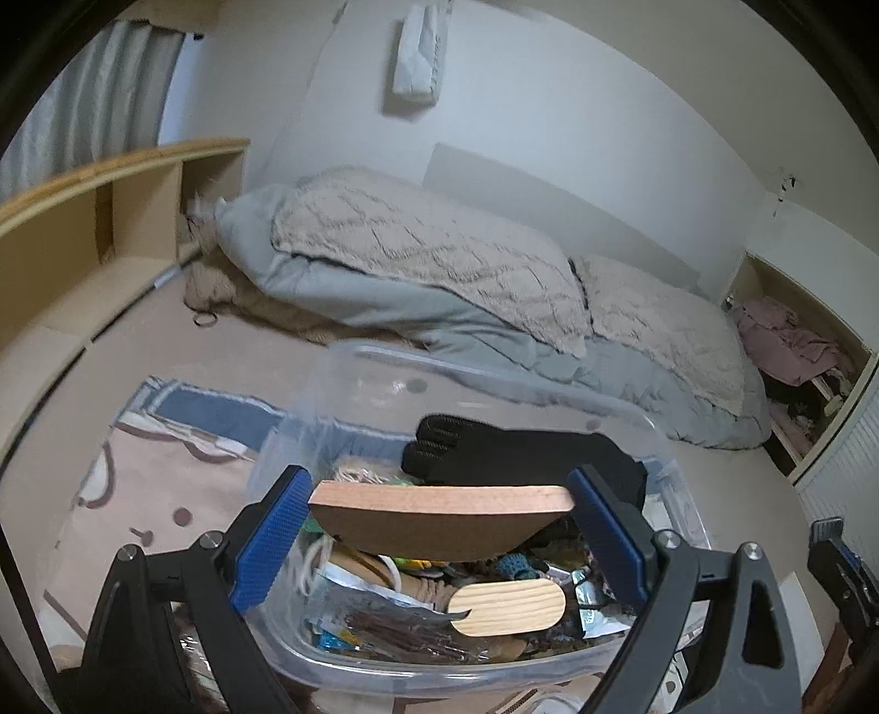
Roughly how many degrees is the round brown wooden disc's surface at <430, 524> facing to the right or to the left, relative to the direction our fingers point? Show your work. Normal (right, down, forward): x=-0.04, y=0.66, z=-0.75
Fingers: x=-0.02, y=-0.21, z=0.98
Result: left by 4 degrees
